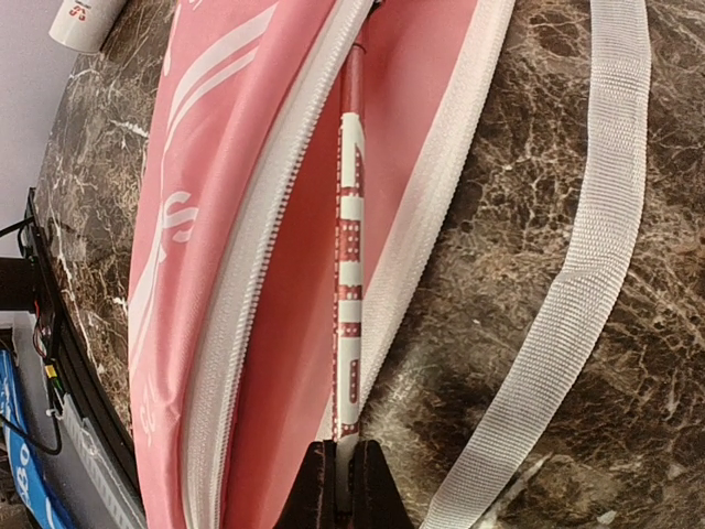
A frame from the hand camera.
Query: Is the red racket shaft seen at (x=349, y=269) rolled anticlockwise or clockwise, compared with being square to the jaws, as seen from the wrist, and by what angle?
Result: clockwise by 2 degrees
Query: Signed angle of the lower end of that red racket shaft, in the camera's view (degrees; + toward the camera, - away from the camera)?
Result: 7
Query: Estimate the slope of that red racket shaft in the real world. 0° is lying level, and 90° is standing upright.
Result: 2 degrees
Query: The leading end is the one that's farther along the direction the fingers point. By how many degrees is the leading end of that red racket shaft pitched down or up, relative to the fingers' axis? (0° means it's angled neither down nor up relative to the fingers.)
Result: up by 59 degrees
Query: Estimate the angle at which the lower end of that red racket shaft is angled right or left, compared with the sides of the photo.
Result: left by 1 degree
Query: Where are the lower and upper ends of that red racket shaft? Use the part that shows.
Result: (x=344, y=511) and (x=352, y=27)
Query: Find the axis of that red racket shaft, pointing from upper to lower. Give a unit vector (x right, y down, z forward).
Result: (-0.02, 1.00, -0.09)
